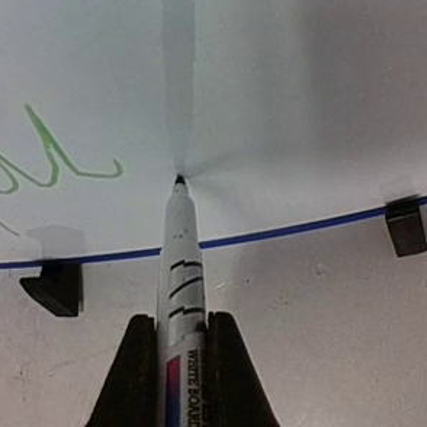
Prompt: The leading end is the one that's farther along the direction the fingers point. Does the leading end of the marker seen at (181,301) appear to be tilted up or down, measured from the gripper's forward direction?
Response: down

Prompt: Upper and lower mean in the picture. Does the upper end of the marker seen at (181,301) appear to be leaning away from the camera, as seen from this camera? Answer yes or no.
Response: yes

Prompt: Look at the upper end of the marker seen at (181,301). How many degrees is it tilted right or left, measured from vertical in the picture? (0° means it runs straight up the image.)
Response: left by 1°

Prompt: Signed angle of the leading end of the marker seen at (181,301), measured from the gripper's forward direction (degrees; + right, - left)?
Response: -1

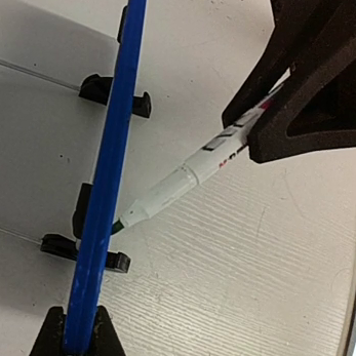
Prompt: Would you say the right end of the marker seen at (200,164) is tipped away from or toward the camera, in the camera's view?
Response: away from the camera

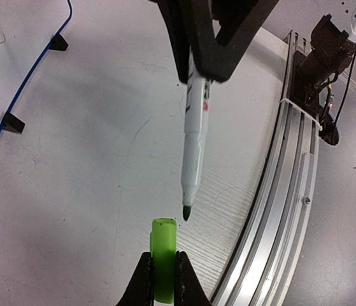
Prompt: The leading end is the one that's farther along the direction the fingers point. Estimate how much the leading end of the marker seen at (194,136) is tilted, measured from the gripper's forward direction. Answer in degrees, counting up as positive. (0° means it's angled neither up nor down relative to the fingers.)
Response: 61

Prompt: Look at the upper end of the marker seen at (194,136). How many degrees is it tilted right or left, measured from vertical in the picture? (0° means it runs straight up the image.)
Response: right by 5°

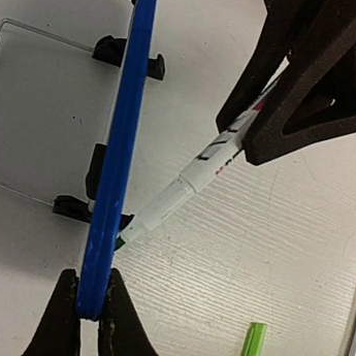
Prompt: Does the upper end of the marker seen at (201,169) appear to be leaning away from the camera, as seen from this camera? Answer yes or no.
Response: yes

